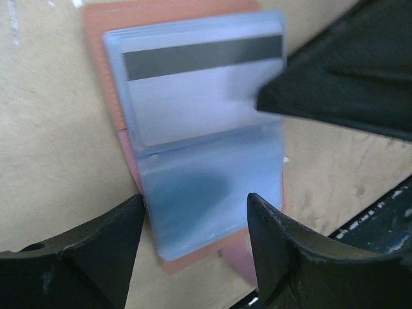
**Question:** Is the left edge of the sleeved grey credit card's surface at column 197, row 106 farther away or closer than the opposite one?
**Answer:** closer

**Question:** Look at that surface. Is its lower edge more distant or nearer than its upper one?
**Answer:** more distant

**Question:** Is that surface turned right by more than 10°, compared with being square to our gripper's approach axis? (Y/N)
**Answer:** Y

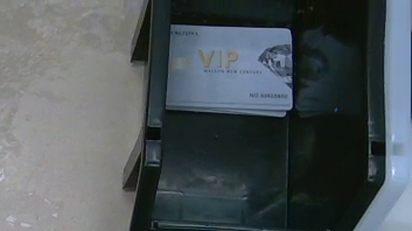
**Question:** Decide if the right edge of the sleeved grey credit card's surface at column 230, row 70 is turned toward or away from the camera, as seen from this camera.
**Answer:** away from the camera

